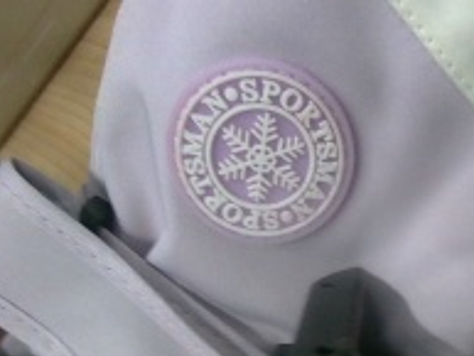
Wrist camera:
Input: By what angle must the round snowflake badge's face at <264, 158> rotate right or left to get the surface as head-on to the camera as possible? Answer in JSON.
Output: {"turn": "right", "degrees": 22}
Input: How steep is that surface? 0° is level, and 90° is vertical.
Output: 41 degrees
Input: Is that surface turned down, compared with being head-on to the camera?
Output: Yes
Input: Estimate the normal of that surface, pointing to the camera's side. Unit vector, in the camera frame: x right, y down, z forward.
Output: (-0.41, 0.17, -0.89)
